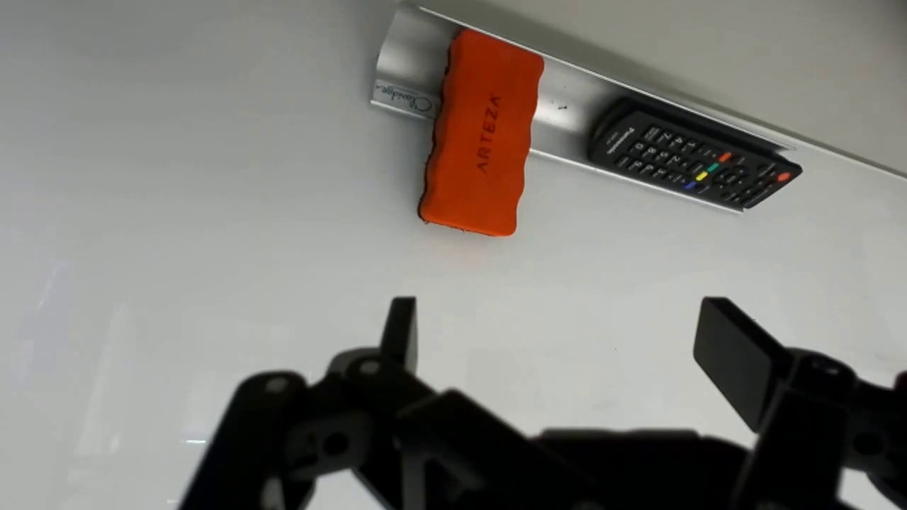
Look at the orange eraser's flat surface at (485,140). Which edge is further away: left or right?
Right.
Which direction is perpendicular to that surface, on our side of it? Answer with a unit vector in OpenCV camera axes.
x=0.34, y=-0.02, z=-0.94
